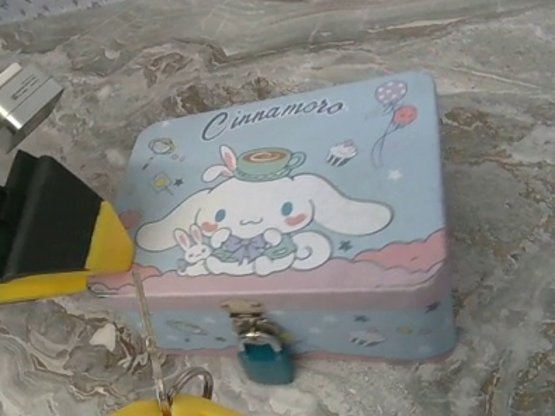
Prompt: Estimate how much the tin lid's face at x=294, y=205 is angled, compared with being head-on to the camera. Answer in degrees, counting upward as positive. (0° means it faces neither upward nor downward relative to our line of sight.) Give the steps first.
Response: Normal (right, down, forward): [-0.33, -0.52, -0.79]
Result: 33

